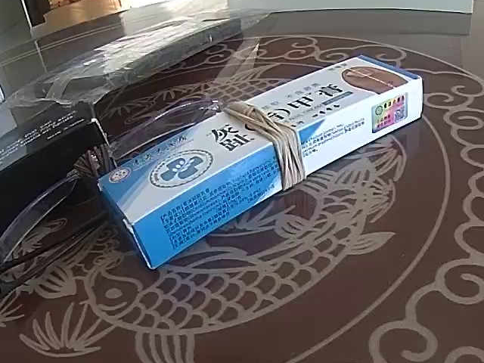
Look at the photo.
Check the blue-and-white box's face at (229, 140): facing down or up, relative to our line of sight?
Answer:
Up.
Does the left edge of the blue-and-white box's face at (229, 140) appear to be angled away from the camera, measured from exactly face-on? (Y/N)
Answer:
Y
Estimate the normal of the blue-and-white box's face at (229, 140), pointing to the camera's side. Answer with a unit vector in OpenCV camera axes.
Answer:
[-0.21, -0.80, -0.57]
